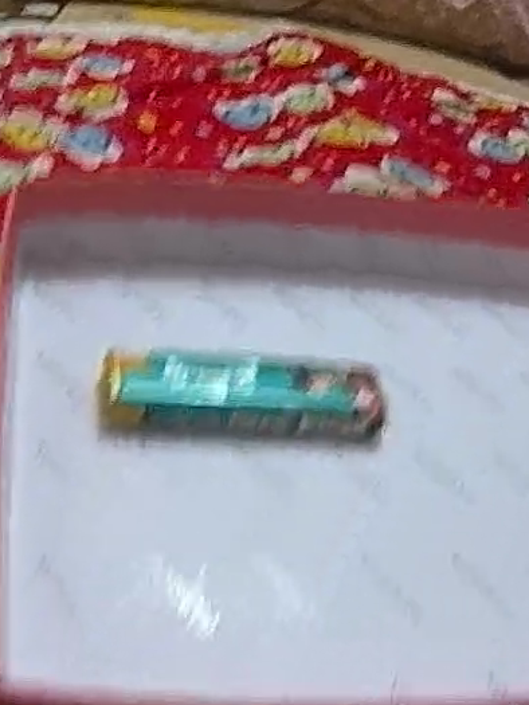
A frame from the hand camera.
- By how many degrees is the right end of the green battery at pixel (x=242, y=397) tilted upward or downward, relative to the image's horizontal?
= Down by 3 deg.
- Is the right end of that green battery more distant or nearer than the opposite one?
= More distant.
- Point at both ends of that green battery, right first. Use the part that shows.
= (x=385, y=407) and (x=98, y=390)
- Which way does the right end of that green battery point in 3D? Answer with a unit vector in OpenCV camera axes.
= [0.97, 0.06, 0.24]
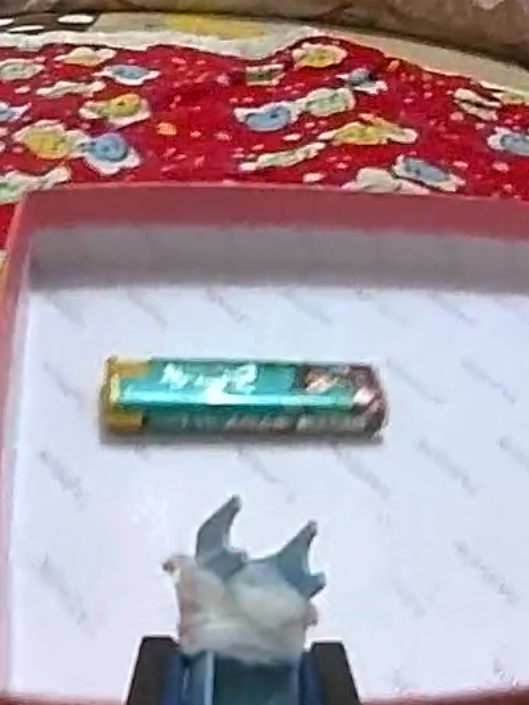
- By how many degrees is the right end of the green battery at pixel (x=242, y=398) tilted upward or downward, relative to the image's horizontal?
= 0 deg.
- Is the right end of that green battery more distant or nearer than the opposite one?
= More distant.
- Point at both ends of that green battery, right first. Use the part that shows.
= (x=386, y=398) and (x=99, y=399)
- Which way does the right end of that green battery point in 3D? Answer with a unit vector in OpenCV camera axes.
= [0.98, 0.01, 0.19]
